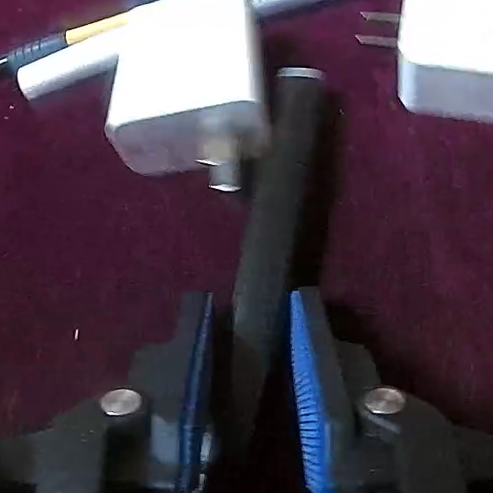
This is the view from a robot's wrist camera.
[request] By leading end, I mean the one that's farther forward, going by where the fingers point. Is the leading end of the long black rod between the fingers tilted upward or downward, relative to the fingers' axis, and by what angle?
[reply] 40° up
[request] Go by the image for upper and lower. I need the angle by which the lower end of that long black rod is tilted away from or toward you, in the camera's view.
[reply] 29° toward
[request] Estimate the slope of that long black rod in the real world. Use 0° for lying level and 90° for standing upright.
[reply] 3°
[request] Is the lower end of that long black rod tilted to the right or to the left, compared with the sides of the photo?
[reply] left
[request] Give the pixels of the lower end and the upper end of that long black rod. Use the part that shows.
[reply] [233, 450] and [302, 67]
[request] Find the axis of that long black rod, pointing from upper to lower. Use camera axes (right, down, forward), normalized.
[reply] (-0.18, 0.88, -0.44)
